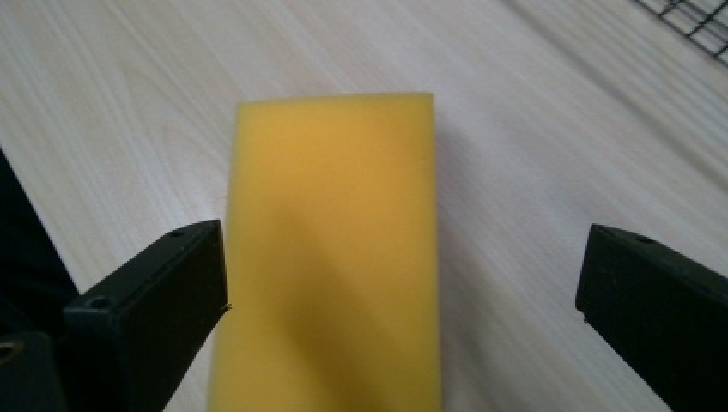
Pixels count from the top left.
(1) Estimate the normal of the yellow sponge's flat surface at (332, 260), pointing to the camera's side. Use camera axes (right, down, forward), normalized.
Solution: (-0.12, -0.22, -0.97)
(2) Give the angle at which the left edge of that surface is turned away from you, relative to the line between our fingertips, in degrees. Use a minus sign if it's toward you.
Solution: 8
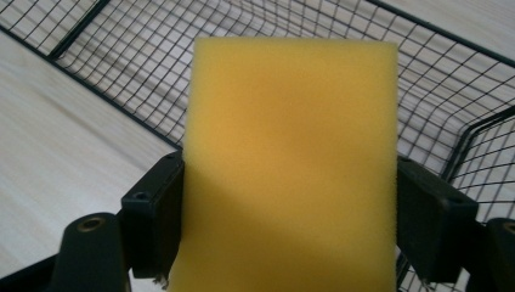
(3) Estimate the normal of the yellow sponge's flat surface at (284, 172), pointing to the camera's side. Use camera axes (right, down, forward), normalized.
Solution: (-0.05, -0.06, -1.00)
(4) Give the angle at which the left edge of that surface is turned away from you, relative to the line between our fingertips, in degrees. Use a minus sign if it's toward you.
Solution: 3
